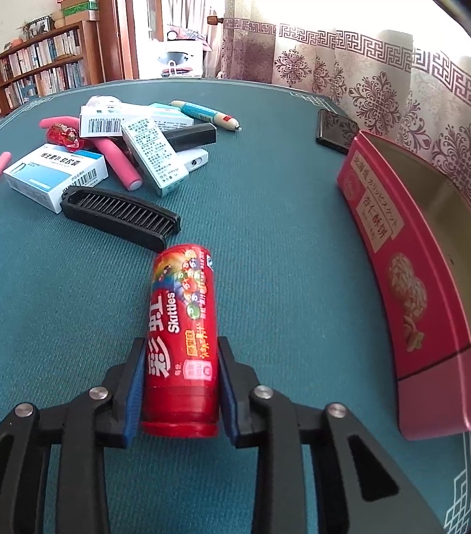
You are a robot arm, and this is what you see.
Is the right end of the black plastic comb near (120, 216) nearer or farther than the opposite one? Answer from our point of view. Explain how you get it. Ends: right (178, 237); left (61, 196)
Axis, left to right (right, down, forward): [0.92, 0.38, -0.10]
Result: nearer
